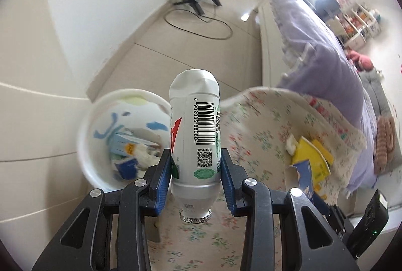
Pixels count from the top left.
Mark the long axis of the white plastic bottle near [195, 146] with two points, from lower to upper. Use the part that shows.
[194, 223] and [195, 69]
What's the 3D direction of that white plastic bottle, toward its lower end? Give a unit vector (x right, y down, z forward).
(-0.01, 1.00, -0.07)
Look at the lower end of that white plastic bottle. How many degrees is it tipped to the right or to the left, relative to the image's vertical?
Left by 1 deg.
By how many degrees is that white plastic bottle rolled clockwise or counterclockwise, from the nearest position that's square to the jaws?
0 deg.
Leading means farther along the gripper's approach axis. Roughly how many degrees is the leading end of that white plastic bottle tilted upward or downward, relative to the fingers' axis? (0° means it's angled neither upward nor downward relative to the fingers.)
Up by 62 deg.
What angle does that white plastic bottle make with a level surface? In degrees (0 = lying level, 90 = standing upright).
8 deg.
